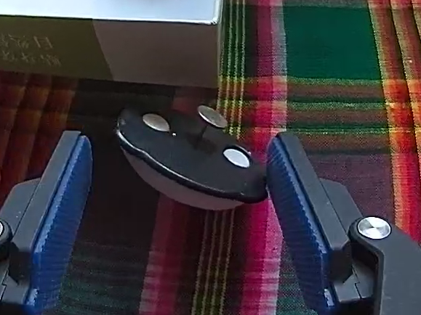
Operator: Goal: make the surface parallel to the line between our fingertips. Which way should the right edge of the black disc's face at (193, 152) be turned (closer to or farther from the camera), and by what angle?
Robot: turn it closer to the camera by 18 degrees
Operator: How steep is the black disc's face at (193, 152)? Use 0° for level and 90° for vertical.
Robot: 32 degrees
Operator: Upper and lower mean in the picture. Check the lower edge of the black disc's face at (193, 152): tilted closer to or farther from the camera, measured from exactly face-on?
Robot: closer to the camera
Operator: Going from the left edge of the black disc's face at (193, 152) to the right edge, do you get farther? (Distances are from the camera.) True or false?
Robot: true
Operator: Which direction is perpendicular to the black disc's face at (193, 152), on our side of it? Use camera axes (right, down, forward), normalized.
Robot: [0.36, -0.68, -0.64]
